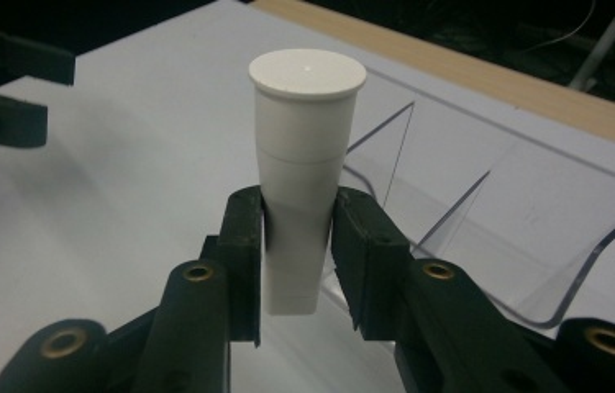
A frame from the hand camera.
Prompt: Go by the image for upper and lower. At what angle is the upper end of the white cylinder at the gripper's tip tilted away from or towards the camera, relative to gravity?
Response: 11 degrees away from the camera.

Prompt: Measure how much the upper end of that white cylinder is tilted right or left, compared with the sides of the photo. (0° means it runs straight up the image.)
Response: 3 degrees right.

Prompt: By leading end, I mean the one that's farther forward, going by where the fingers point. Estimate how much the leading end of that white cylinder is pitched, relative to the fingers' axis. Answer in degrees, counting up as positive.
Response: -70

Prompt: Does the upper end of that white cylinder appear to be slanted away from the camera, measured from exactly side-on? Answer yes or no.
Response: No.

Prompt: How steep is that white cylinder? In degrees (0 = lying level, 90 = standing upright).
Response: 79 degrees.

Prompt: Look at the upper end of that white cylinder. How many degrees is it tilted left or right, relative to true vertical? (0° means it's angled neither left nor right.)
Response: 2 degrees right.

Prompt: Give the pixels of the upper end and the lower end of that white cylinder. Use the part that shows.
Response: (x=304, y=49) and (x=291, y=315)

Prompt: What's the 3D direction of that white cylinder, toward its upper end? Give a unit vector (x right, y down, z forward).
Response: [0.06, -0.79, -0.61]

